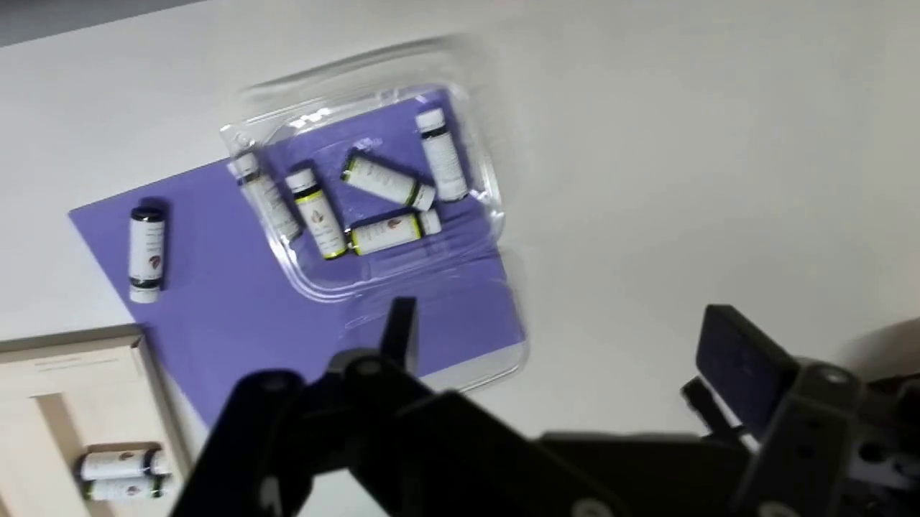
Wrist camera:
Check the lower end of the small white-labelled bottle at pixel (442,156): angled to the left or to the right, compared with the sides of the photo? right
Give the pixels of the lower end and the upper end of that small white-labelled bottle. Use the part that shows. (455,200) and (428,110)
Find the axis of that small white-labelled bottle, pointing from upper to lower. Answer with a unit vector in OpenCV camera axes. x=0.29, y=0.90, z=0.32
